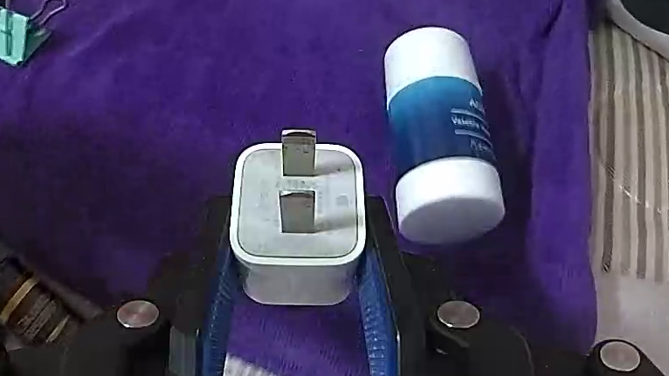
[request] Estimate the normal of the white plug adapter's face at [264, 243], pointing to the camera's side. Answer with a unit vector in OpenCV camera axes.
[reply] [0.14, -0.38, -0.91]
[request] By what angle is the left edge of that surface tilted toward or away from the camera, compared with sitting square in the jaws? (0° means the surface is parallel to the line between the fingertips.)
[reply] 5 degrees toward
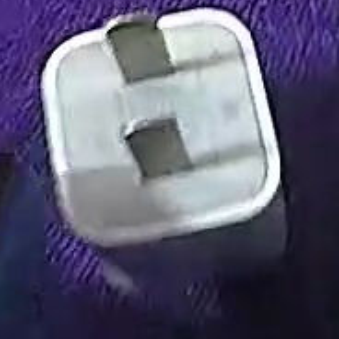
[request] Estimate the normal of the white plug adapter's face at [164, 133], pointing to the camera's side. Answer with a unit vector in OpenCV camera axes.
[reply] [-0.14, -0.30, -0.94]
